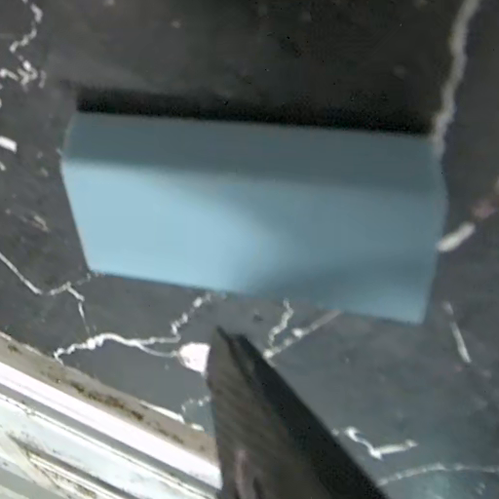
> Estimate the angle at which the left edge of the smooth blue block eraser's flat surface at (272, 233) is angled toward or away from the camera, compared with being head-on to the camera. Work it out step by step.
Normal (right, down, forward): (-0.07, 0.82, -0.57)
Result: 5 degrees away.
